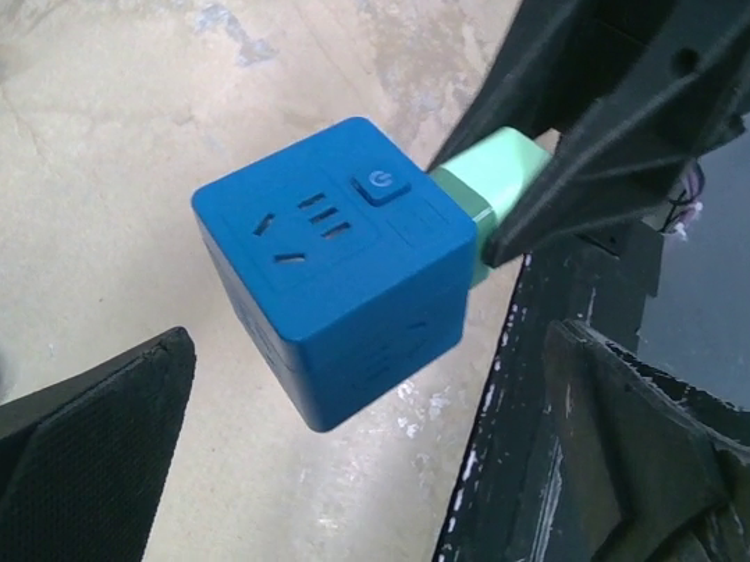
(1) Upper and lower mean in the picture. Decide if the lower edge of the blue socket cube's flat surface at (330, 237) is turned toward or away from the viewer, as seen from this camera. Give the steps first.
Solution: Normal (right, down, forward): x=-0.02, y=-0.52, z=-0.85
Result: Toward the viewer.
